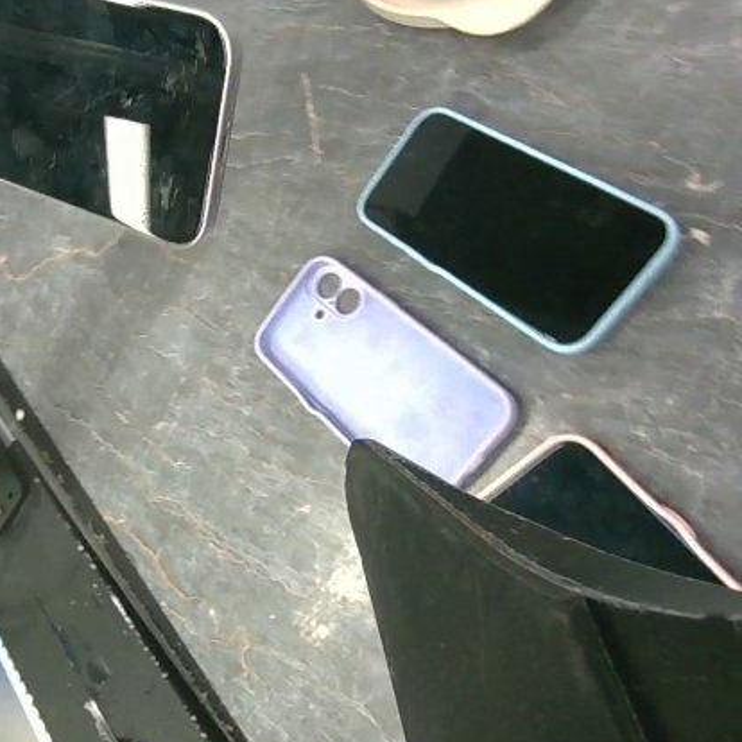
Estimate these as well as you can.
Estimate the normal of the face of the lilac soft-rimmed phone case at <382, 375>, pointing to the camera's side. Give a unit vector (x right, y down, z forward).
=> [-0.42, -0.19, -0.89]
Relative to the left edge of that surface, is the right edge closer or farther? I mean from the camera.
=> closer
